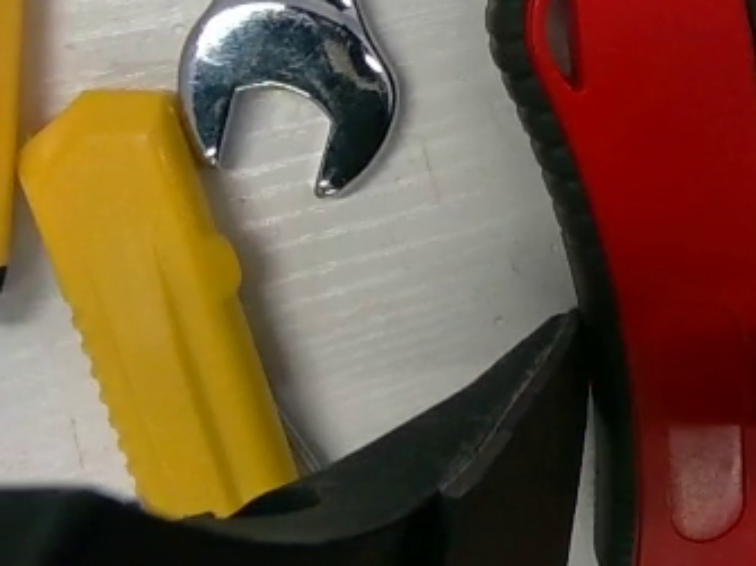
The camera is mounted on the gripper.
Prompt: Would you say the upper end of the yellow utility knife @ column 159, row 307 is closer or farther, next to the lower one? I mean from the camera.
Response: closer

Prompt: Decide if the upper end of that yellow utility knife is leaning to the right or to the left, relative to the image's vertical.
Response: to the left

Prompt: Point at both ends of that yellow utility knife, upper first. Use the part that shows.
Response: column 80, row 93 and column 235, row 510

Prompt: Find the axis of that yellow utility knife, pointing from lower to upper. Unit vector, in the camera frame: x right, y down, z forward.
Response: x=-0.27, y=-0.94, z=-0.22

